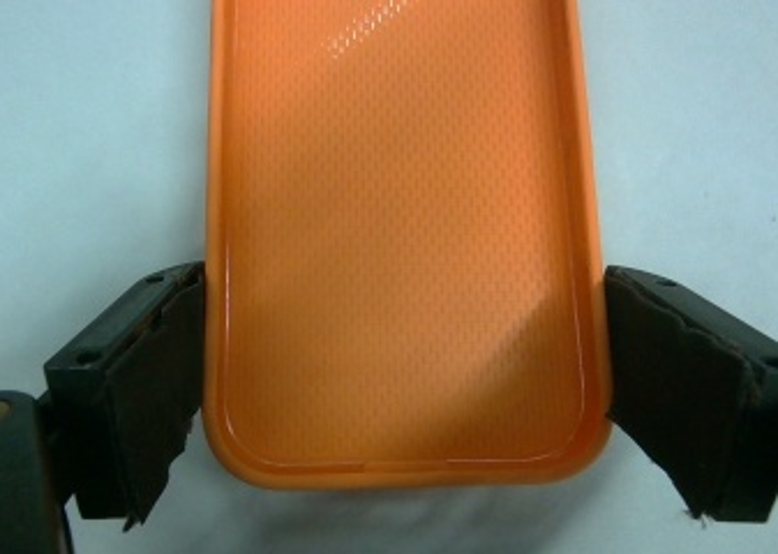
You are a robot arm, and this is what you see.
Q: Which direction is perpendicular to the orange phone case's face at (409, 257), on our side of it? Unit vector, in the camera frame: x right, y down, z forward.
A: (0.05, -0.16, -0.99)
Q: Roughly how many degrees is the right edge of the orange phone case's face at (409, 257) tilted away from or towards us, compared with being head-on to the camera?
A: Away from us by 5°.
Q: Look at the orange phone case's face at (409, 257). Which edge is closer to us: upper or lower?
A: The lower edge.
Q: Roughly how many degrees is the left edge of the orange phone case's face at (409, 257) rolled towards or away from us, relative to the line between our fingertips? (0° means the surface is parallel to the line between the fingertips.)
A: Away from us by 1°.
